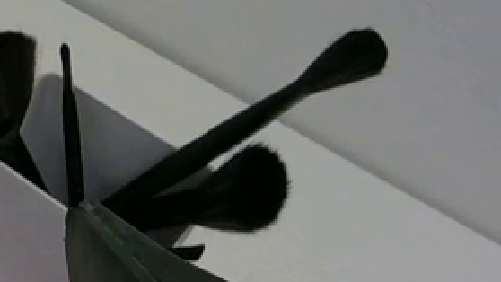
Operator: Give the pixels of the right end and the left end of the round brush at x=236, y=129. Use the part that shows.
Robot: x=382, y=38 and x=108, y=208
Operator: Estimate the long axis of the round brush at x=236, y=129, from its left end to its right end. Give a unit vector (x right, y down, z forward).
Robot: (0.81, -0.53, -0.25)
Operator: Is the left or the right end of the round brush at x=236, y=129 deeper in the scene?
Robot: Left.
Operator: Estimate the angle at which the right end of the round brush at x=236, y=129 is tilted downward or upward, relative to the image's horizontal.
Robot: 32 deg up.
